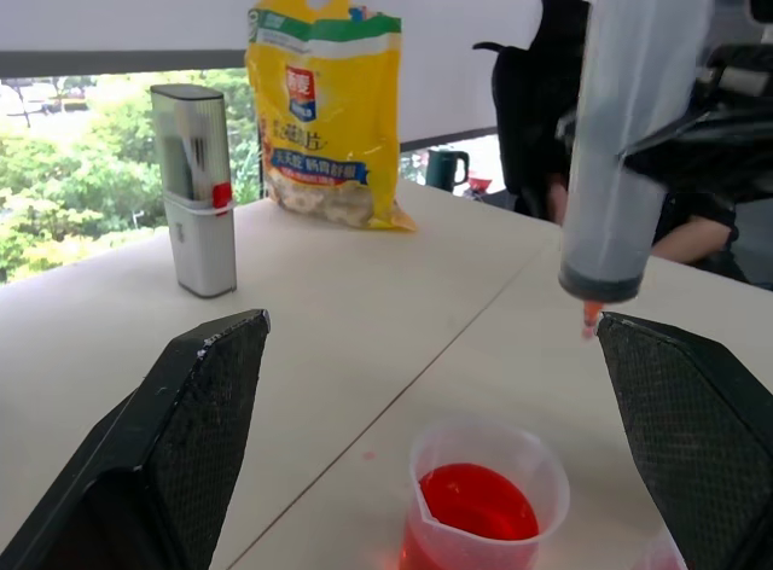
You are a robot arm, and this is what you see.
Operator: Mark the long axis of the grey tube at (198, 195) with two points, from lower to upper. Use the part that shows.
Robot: (211, 297) and (185, 85)
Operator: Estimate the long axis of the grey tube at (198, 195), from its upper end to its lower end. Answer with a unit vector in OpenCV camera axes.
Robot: [-0.04, 0.92, 0.40]
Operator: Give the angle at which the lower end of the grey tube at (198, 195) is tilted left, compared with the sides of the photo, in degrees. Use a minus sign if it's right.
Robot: -7
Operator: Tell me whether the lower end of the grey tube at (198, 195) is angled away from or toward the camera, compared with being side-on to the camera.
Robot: away
